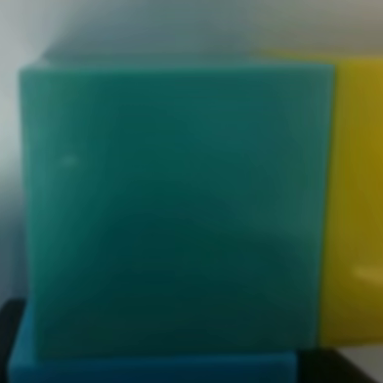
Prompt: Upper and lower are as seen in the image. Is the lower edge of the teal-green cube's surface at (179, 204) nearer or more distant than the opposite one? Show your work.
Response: Normal (right, down, forward): (0.22, 0.28, -0.93)
Result: more distant

